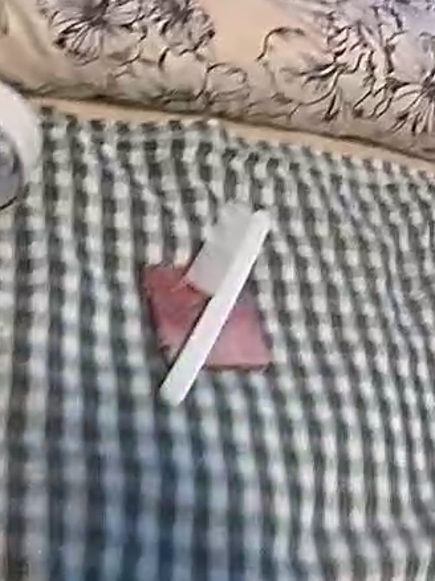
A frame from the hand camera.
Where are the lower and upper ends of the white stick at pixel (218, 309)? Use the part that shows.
(166, 404) and (265, 213)
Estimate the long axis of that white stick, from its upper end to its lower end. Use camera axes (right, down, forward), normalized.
[-0.33, 0.59, -0.74]
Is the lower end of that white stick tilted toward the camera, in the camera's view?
Yes.
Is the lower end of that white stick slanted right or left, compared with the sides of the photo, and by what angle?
Left by 27°.
